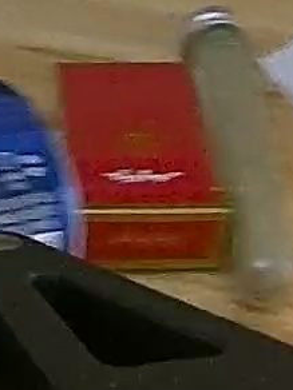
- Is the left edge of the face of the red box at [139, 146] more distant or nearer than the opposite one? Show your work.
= Normal (right, down, forward): x=0.11, y=-0.76, z=-0.64
Result: Nearer
